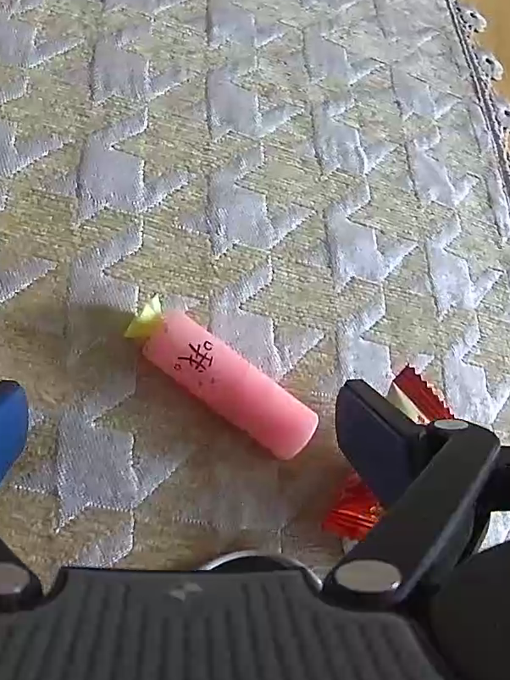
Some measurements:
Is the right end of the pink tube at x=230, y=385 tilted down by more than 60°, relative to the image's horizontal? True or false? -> false
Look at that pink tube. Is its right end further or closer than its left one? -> further
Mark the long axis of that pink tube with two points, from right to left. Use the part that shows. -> x=306, y=444 and x=155, y=325
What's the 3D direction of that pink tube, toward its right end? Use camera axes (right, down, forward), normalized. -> [0.77, 0.62, 0.17]
